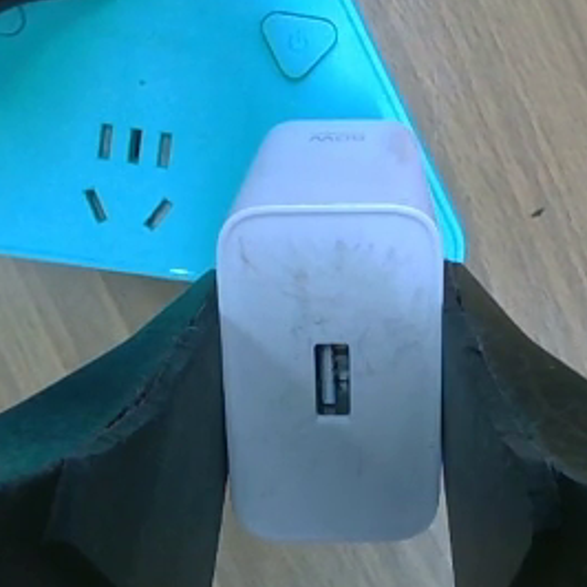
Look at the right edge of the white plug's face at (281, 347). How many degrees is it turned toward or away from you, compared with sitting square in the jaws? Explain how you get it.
Normal (right, down, forward): [-0.06, 0.27, -0.96]
Line between the fingertips: [1.00, -0.01, -0.09]
Result: Away by 1 deg.
